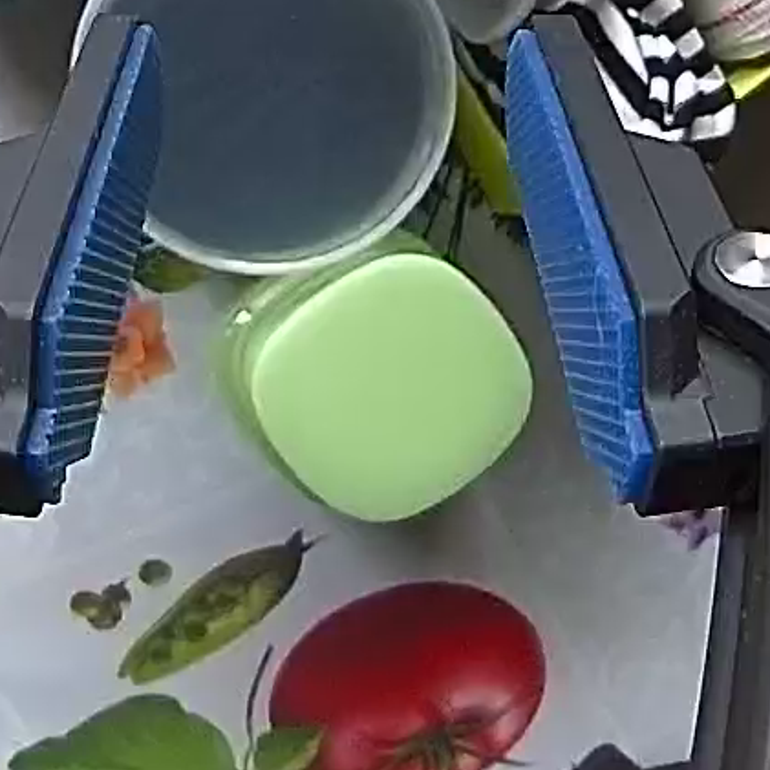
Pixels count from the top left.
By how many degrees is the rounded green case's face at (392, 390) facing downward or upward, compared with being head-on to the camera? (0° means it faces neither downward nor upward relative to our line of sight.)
Downward by 11°
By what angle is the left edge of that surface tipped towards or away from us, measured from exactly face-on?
Towards us by 14°
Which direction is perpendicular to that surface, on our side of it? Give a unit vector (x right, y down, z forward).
x=0.23, y=0.18, z=-0.96
